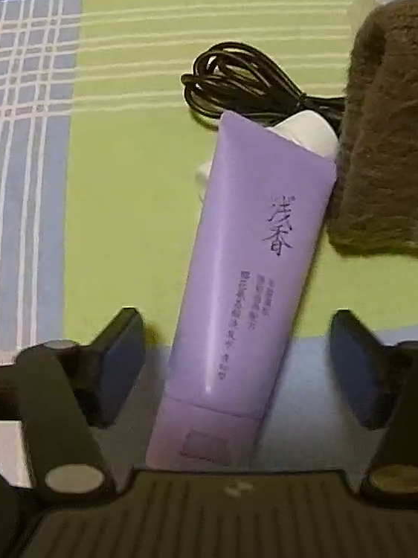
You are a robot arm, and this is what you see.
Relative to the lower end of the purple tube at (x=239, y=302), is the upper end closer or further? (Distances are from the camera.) further
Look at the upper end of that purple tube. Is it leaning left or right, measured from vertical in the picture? right
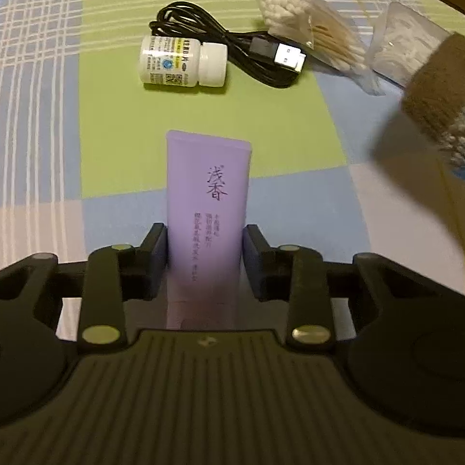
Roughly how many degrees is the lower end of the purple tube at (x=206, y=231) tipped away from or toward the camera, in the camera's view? 31 degrees away
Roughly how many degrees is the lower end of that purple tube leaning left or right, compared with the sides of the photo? 2 degrees left
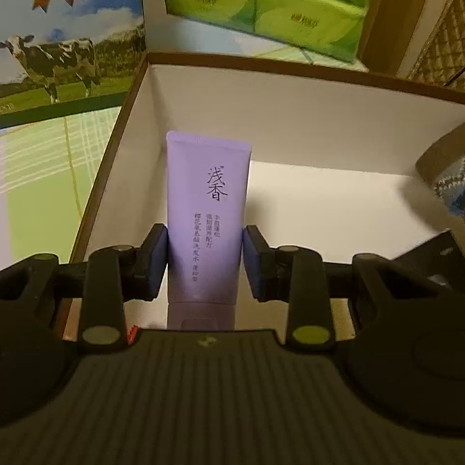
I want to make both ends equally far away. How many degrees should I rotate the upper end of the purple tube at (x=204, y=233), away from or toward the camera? turn it 5 degrees away from the camera
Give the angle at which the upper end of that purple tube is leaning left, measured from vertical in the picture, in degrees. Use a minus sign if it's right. -3
